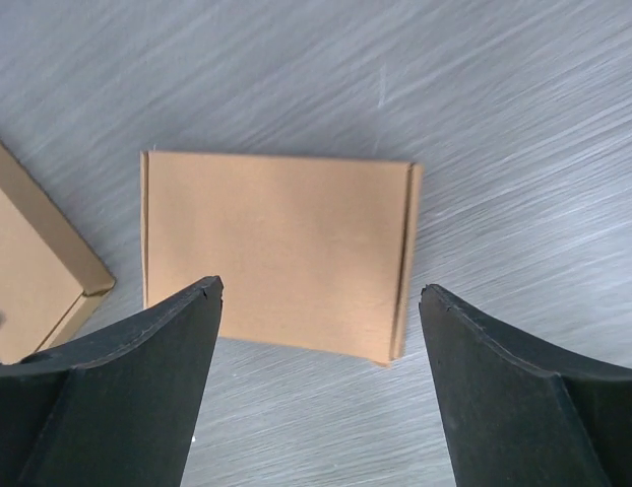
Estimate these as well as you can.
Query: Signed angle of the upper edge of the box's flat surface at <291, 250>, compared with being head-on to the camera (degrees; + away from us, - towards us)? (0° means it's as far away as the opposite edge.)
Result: -8
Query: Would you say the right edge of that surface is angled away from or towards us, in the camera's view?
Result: Towards
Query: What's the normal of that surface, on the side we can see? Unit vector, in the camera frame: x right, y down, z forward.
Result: (-0.28, 0.12, -0.95)
